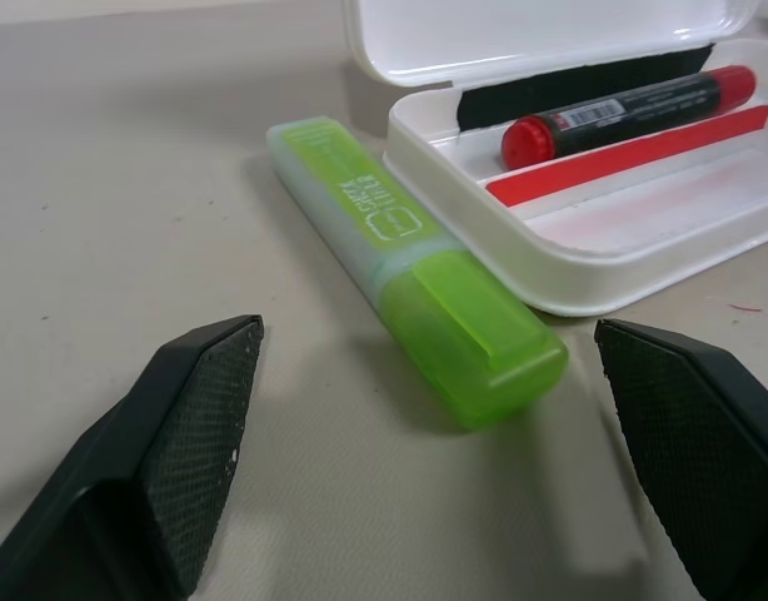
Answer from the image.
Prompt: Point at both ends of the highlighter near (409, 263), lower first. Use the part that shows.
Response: (527, 408) and (287, 115)

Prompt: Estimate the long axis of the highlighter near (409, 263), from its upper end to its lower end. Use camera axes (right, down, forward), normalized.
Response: [0.45, 0.64, -0.62]

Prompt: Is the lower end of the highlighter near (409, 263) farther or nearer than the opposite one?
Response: Nearer.

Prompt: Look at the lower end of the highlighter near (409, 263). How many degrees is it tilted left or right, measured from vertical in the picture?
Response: 39° right.

